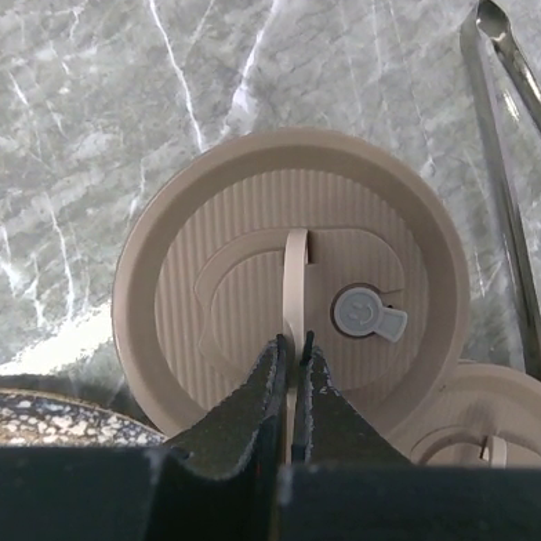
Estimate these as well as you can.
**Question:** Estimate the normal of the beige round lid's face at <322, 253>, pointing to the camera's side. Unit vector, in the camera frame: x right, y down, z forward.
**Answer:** [0.12, 0.10, -0.99]

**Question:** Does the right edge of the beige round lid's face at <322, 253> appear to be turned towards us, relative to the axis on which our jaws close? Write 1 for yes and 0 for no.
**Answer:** 0

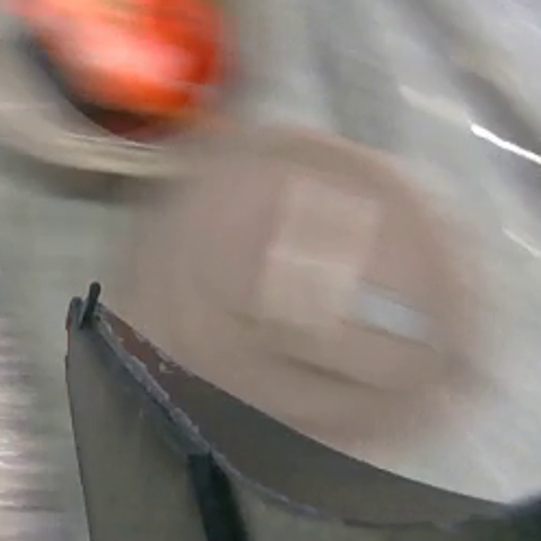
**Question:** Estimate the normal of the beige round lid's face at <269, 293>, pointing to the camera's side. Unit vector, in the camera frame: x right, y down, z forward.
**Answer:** [0.45, -0.24, -0.86]

